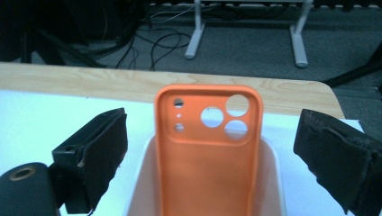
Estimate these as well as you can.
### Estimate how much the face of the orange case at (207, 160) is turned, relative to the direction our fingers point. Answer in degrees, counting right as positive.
-10

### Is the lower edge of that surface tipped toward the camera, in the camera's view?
no

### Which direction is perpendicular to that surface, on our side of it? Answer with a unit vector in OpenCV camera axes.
[-0.16, 0.21, -0.96]

